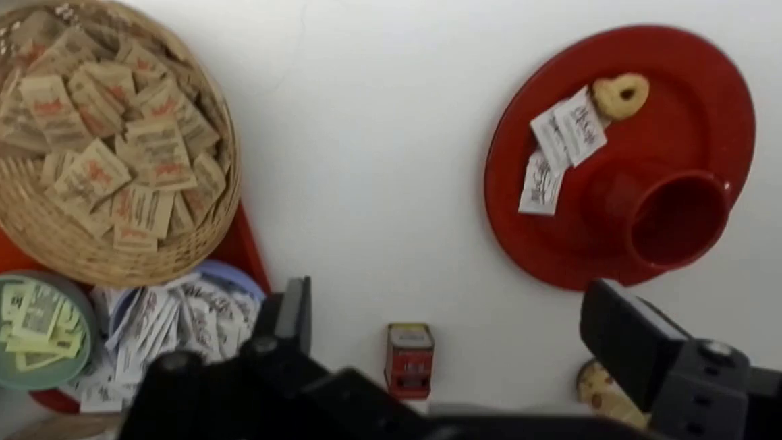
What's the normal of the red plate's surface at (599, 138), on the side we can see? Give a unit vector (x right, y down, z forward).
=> [0.16, 0.32, -0.93]
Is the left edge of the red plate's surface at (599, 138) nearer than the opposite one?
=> Yep.
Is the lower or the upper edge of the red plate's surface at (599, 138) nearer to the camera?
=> Upper.
